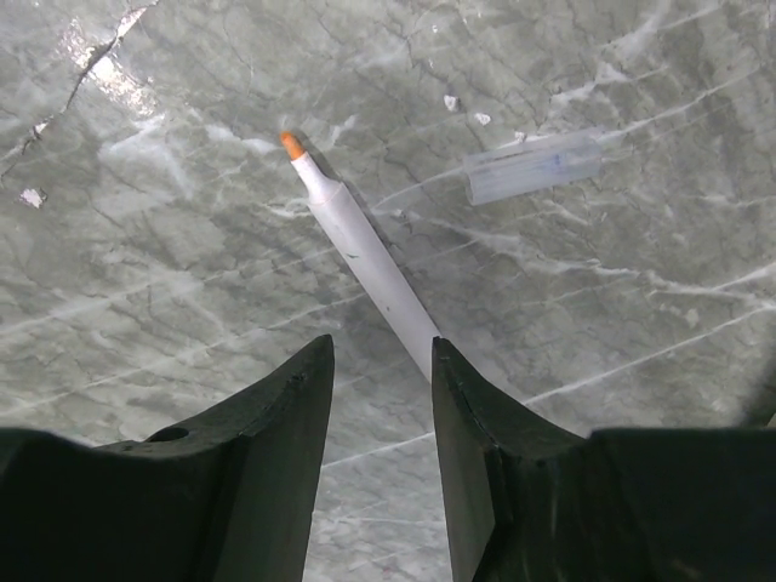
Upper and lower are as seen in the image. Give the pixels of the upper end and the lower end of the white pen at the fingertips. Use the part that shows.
x=282, y=133 and x=444, y=371
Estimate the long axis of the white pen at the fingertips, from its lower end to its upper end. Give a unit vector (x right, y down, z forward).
[-0.50, -0.73, -0.46]
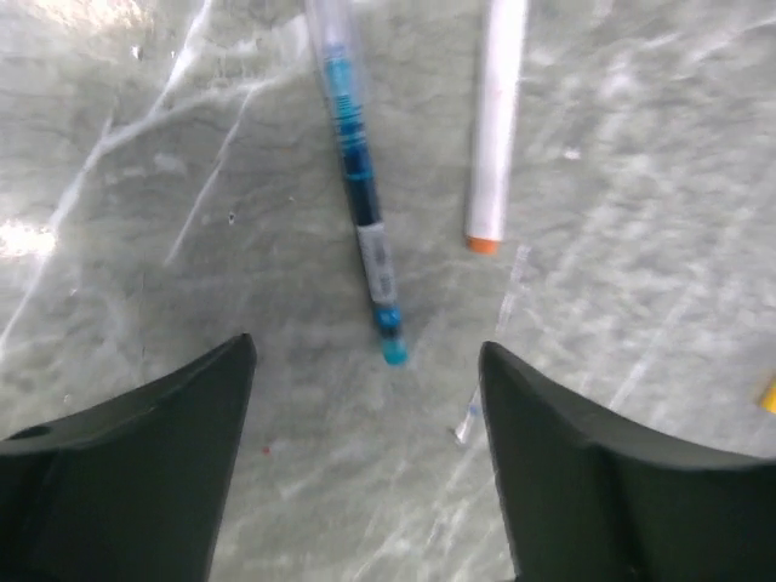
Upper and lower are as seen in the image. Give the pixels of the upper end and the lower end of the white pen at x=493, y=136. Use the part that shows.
x=504, y=0 and x=483, y=254
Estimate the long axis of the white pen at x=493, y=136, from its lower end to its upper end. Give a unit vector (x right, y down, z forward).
[0.01, -0.94, -0.35]
